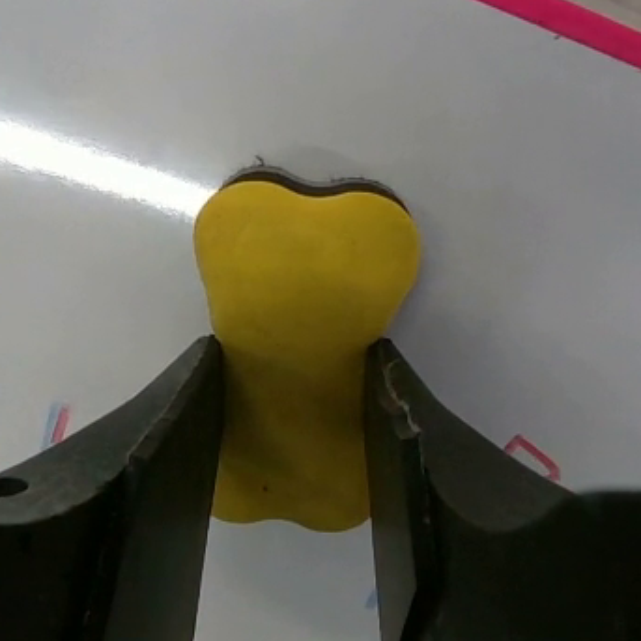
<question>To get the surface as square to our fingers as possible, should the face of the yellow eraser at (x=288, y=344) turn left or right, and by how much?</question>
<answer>turn it 1° left</answer>
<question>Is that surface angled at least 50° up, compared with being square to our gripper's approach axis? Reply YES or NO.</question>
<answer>NO</answer>
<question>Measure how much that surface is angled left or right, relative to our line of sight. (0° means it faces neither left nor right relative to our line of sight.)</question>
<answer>3° left</answer>
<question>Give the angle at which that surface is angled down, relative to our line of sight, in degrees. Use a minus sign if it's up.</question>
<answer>26</answer>
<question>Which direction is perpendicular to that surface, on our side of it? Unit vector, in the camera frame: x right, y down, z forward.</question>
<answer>[0.00, 0.40, -0.92]</answer>
